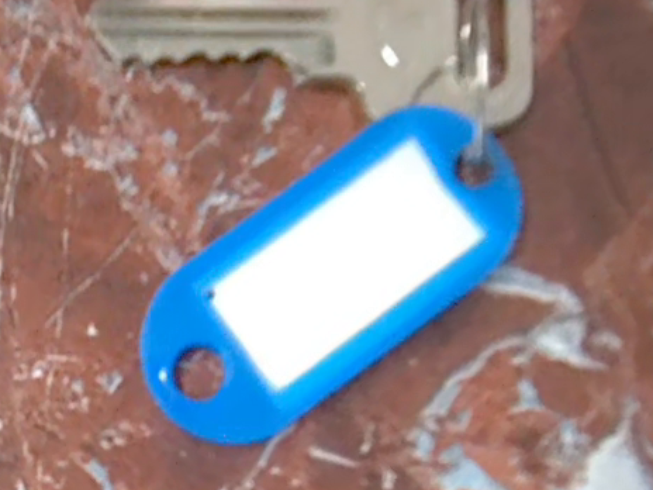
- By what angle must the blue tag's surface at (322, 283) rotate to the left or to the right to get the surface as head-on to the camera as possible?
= Turn it left by 14°
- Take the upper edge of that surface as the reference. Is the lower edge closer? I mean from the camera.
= Yes
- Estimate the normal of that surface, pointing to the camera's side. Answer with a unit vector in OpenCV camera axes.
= x=0.22, y=-0.33, z=-0.92
